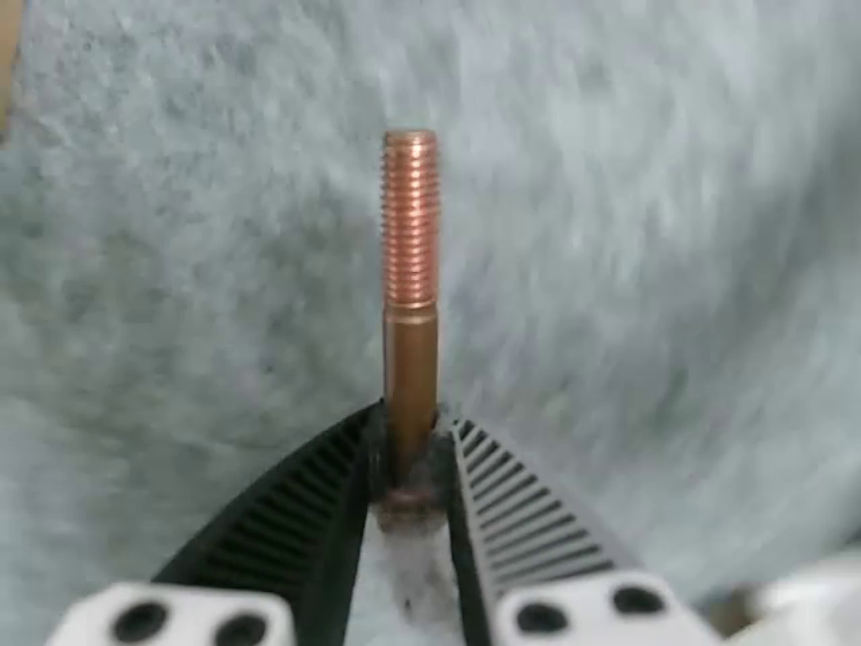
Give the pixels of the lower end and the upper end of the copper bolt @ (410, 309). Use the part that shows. (410, 485) and (409, 131)
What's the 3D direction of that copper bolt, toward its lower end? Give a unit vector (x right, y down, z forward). (-0.01, 0.94, 0.33)
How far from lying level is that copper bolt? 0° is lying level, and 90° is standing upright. 5°.
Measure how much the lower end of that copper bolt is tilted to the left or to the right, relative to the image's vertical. 0°.
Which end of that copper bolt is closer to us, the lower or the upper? The upper end.
